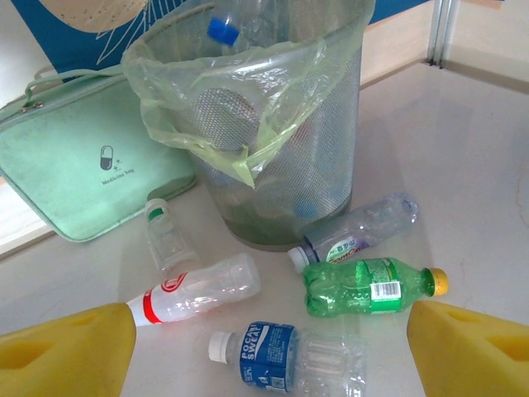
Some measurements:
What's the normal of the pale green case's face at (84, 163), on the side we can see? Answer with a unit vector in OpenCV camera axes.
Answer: x=0.52, y=0.50, z=-0.69
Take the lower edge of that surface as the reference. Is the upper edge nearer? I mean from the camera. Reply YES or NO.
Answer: YES
